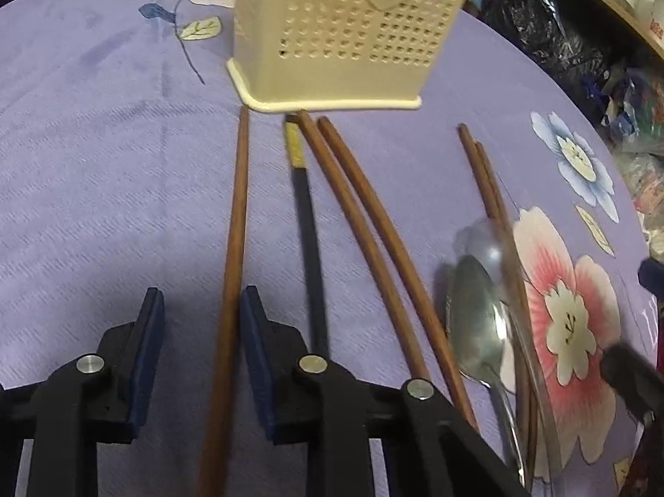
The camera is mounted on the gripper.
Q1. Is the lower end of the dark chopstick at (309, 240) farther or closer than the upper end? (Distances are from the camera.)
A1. closer

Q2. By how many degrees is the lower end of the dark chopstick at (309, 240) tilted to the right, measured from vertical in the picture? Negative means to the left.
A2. 7

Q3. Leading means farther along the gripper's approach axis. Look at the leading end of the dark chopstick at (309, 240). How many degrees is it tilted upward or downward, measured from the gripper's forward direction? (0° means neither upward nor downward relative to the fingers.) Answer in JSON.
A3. {"direction": "up", "degrees": 40}

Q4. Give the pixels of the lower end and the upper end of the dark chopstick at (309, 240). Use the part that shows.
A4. (320, 360) and (289, 120)

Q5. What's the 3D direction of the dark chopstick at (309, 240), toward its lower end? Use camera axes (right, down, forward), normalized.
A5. [0.15, 0.88, -0.45]

